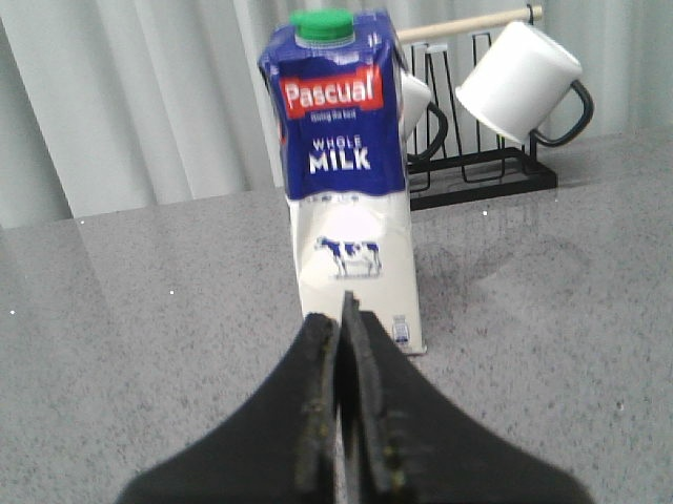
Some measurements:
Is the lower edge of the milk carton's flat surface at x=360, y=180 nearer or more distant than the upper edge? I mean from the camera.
more distant
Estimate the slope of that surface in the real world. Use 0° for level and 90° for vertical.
89°
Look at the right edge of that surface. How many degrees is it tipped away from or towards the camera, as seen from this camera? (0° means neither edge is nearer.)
8° towards
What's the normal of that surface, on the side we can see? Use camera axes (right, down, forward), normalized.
[-0.17, 0.43, -0.89]
